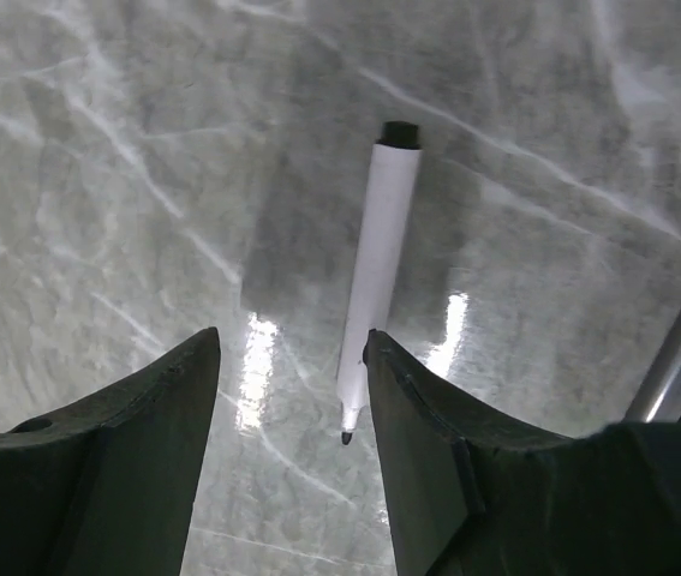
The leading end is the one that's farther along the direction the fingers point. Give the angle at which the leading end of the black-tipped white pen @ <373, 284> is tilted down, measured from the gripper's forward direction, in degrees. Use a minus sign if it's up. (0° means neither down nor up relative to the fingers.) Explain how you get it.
Ends: upper <406, 122>; lower <339, 443>
Axis, lower to upper (right, down, forward): x=0.16, y=-0.91, z=-0.39
Fingers: x=-0.04, y=-0.77, z=0.64
Result: -63
